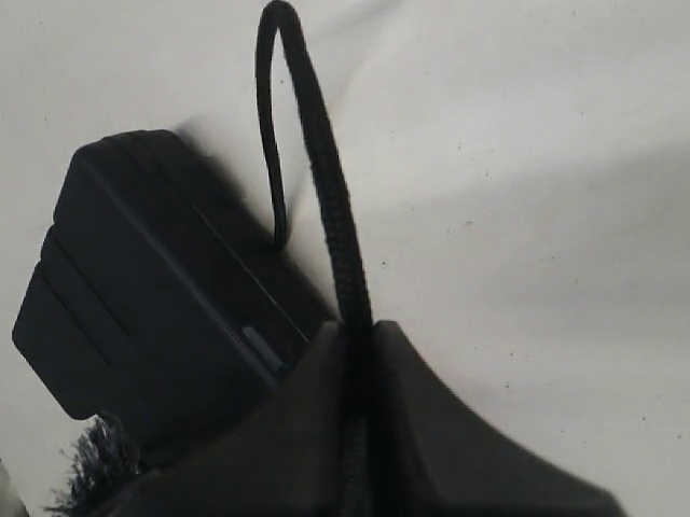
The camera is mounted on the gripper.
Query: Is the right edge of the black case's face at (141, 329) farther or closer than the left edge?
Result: Closer
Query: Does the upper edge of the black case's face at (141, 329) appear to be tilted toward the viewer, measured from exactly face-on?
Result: Yes
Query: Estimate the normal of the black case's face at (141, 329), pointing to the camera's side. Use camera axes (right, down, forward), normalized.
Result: x=-0.52, y=0.36, z=-0.78
